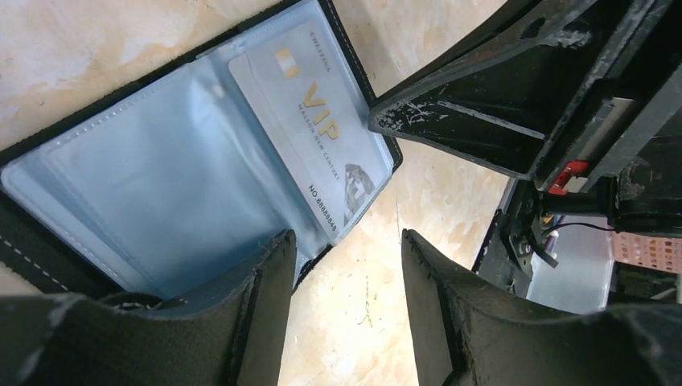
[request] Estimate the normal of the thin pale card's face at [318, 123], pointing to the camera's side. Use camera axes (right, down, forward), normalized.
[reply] (0.71, -0.02, -0.70)
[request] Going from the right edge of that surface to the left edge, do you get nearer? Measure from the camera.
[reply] yep
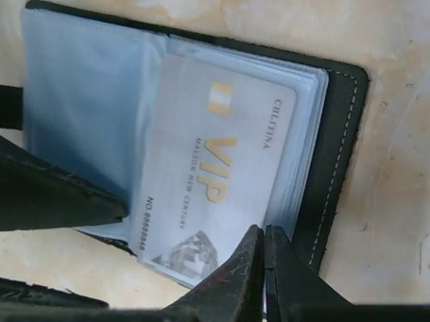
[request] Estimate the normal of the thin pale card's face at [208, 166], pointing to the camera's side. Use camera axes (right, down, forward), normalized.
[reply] (-0.49, 0.15, -0.86)
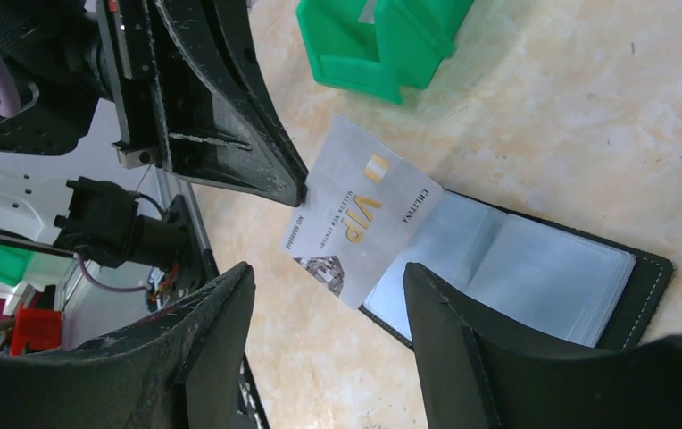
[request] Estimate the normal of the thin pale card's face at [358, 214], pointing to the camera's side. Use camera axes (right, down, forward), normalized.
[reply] (-0.58, 0.33, -0.74)
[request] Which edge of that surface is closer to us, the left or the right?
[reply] the right edge
